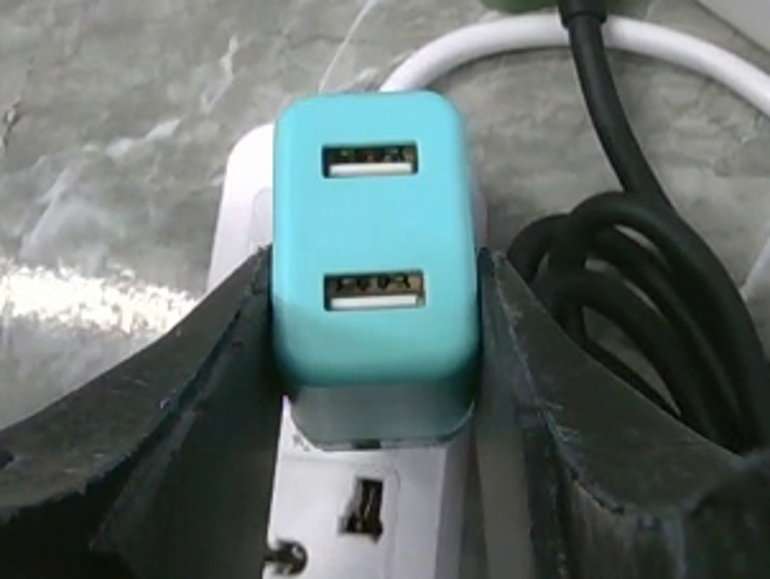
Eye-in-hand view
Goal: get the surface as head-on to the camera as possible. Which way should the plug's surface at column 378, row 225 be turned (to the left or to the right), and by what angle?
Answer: Turn it right by 1 deg
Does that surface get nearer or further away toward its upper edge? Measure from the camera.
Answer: Further away
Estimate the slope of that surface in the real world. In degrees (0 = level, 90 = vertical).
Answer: 11 deg
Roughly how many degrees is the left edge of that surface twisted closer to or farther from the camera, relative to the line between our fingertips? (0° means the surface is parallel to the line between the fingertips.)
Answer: Closer by 2 deg
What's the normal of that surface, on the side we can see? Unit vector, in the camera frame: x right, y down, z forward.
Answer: (0.00, -0.21, -0.98)
